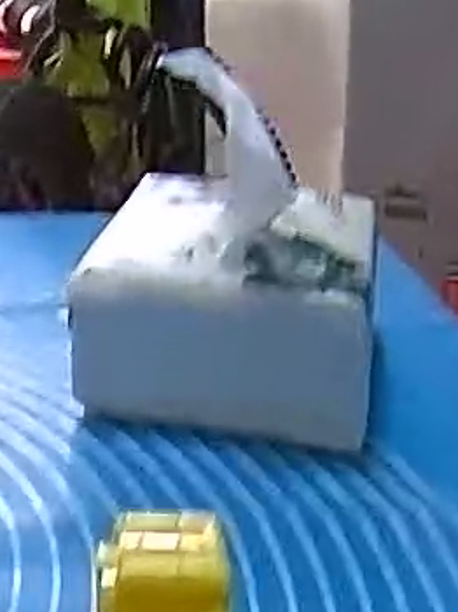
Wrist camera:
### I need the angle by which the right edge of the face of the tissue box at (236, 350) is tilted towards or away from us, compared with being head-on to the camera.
towards by 6 degrees

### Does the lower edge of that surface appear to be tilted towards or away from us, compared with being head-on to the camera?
away

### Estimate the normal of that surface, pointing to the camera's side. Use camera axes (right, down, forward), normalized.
[-0.11, 0.28, -0.95]

